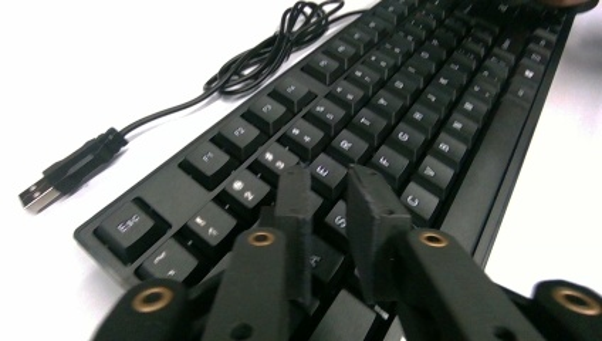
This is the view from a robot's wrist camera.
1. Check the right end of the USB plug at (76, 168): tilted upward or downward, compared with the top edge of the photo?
up
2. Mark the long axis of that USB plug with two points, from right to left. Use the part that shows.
(121, 134) and (25, 208)
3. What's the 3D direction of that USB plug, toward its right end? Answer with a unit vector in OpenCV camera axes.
x=0.59, y=-0.69, z=0.41
